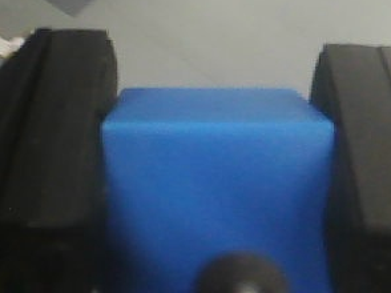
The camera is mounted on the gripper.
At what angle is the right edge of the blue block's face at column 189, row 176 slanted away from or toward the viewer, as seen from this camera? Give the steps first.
Normal (right, down, forward): [0.07, 0.38, -0.92]
Result: 4° away
